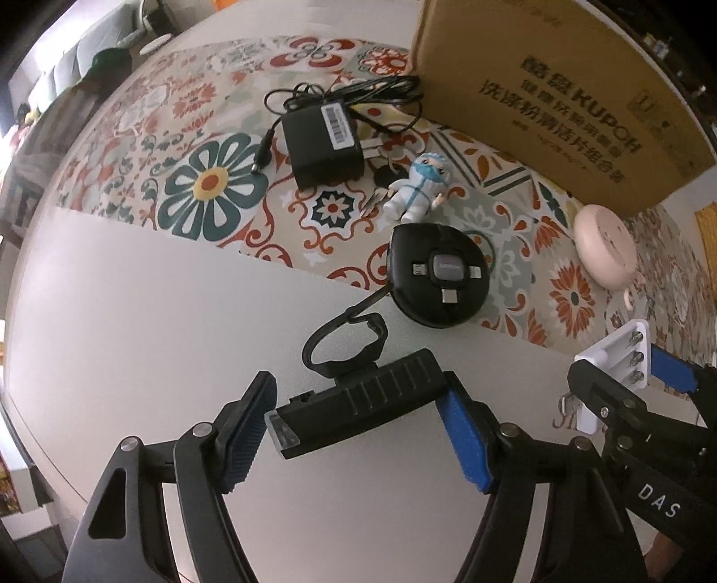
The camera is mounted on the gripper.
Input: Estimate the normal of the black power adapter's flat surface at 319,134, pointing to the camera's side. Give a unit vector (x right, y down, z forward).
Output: [-0.01, -0.08, -1.00]
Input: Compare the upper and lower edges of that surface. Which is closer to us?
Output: Lower.
